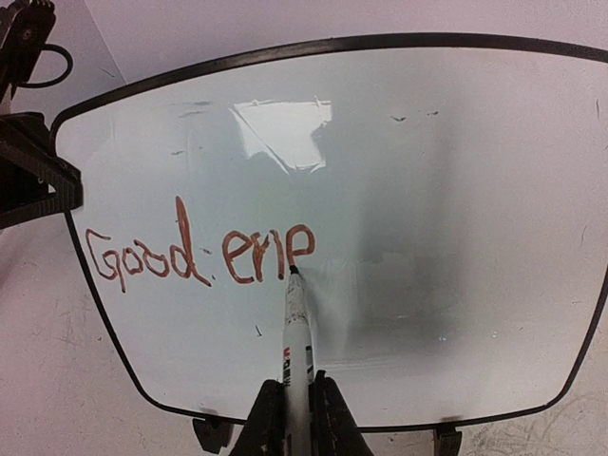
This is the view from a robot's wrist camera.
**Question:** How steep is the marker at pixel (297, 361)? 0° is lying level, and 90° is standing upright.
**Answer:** 29 degrees

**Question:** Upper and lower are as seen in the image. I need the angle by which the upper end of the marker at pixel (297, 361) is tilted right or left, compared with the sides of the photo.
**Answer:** 1 degree left

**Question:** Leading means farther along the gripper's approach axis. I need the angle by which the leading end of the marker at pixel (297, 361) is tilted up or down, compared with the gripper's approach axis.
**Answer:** 4 degrees down

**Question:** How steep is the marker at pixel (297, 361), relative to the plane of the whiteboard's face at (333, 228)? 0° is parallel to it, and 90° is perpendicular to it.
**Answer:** 79 degrees

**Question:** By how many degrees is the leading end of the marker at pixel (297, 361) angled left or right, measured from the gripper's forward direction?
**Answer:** 1 degree left

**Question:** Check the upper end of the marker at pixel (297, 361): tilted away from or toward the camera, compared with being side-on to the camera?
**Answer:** Away from the camera

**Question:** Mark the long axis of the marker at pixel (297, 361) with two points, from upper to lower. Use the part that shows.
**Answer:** (295, 266) and (299, 455)

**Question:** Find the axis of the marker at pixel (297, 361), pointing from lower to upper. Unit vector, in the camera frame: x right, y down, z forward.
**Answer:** x=-0.03, y=-0.37, z=0.93

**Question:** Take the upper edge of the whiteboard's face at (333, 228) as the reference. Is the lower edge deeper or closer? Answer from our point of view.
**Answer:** Deeper

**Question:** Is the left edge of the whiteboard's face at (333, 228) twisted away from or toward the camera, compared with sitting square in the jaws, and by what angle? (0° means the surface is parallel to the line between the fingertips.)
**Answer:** 10 degrees away from the camera

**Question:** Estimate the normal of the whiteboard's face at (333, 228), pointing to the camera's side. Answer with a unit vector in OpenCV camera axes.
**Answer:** x=-0.15, y=0.35, z=-0.92

